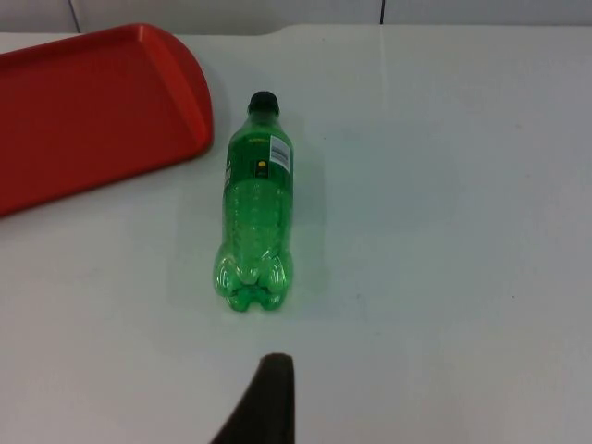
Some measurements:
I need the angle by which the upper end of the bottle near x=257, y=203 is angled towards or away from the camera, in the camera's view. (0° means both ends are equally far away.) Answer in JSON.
{"direction": "away", "degrees": 39}
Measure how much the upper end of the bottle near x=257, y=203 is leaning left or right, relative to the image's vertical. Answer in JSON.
{"direction": "right", "degrees": 3}
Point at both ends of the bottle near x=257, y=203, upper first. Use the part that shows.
x=262, y=91 and x=252, y=311
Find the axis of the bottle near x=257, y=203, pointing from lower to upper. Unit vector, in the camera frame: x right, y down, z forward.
(0.00, -0.81, 0.58)
